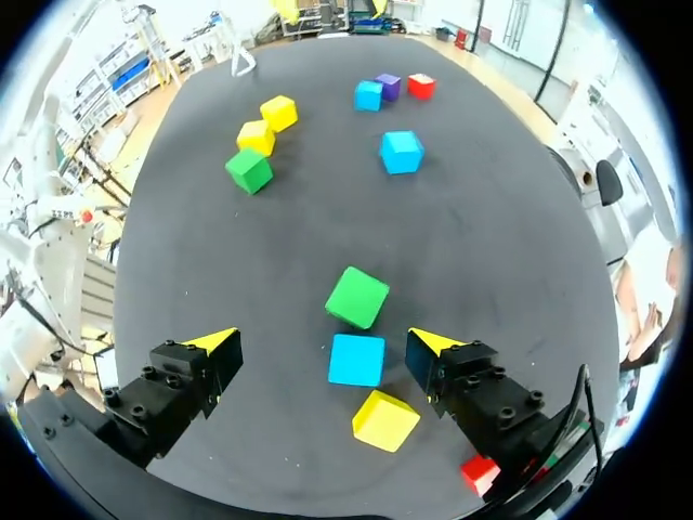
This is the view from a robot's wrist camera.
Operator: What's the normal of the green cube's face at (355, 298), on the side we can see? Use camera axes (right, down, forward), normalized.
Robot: (0.01, -0.34, -0.94)
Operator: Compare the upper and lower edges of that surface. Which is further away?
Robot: upper
